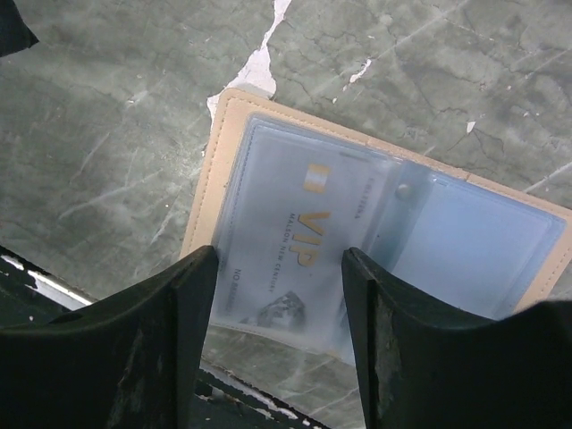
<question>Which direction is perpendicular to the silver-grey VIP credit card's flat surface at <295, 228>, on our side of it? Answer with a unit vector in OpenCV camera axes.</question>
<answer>x=-0.05, y=0.35, z=-0.94</answer>
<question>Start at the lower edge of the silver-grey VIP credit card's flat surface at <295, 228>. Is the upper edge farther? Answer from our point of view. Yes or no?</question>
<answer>no</answer>
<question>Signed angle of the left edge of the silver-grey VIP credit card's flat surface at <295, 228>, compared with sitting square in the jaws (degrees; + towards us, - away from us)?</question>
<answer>-2</answer>
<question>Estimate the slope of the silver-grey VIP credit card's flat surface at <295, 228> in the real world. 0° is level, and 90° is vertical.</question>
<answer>1 degree</answer>
